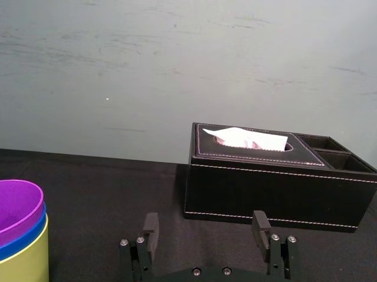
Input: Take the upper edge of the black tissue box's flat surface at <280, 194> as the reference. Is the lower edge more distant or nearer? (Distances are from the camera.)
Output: more distant
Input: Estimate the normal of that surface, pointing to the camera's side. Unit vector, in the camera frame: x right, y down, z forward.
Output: [-0.03, 0.42, -0.91]
